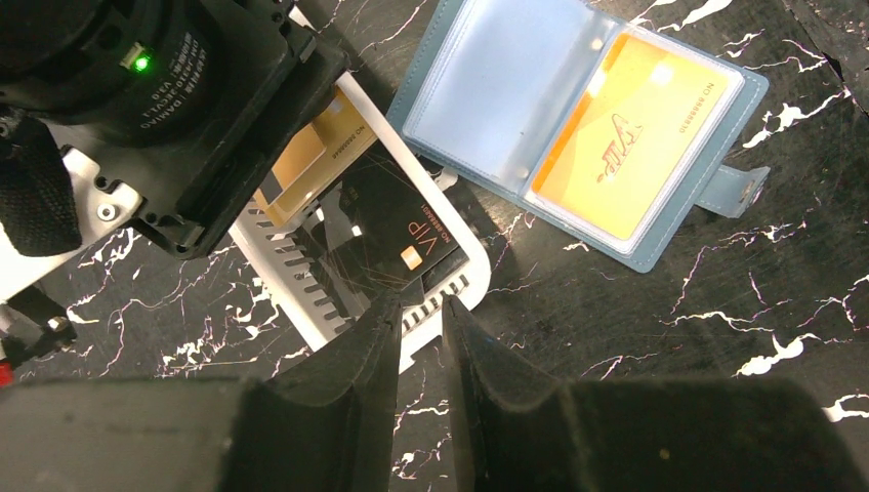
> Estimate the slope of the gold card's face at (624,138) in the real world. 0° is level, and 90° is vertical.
1 deg
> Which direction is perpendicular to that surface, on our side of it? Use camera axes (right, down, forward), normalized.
[-0.27, 0.06, -0.96]
